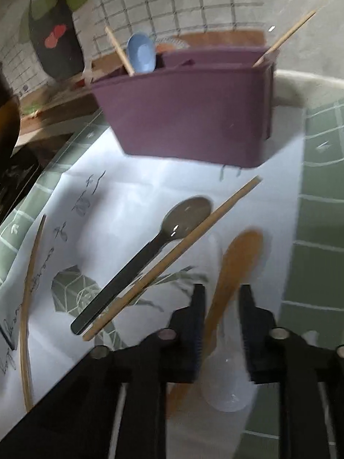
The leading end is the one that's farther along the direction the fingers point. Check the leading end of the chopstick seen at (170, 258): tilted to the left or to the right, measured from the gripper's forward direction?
right
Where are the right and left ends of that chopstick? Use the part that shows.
(259, 177) and (84, 340)
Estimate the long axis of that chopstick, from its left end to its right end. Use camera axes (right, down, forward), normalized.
(0.74, -0.65, 0.15)
